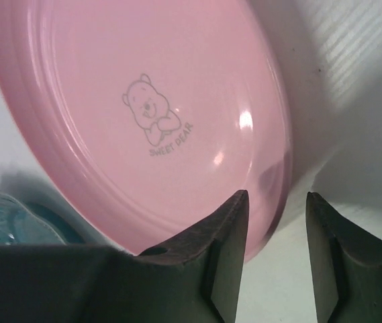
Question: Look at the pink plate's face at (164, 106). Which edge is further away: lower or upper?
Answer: lower

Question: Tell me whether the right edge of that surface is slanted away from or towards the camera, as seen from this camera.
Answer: towards

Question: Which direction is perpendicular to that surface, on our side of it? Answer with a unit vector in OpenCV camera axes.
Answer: x=-0.62, y=0.42, z=-0.67

